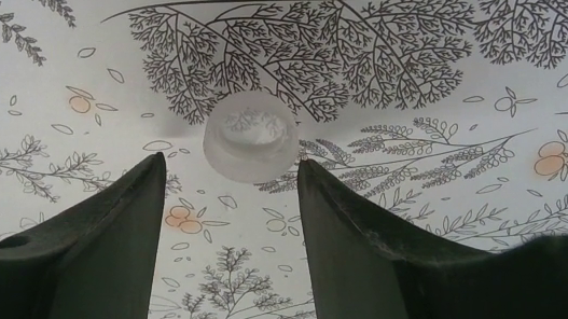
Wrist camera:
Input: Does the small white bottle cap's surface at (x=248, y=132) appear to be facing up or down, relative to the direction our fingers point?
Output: Up
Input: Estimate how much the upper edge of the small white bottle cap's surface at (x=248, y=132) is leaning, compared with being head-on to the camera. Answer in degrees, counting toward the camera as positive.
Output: 30
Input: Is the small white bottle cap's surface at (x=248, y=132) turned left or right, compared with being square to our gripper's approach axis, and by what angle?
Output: 3° left
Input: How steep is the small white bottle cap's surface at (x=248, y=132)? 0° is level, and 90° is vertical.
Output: 6°
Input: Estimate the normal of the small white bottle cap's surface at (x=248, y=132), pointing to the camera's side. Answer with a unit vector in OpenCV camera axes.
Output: [0.05, 0.56, -0.83]
